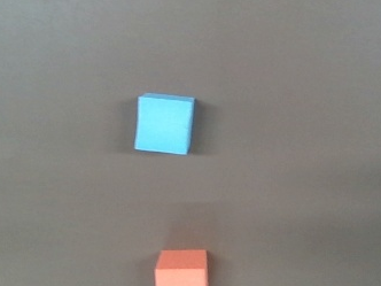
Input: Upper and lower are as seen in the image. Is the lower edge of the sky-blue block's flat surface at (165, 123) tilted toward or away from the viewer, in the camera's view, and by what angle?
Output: 0°
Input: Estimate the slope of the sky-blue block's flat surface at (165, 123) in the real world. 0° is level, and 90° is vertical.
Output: 8°
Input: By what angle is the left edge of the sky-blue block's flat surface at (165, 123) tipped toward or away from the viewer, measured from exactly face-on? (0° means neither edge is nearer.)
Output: away from the viewer by 8°
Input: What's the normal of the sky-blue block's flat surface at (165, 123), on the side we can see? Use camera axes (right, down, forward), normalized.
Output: [-0.08, 0.04, -1.00]
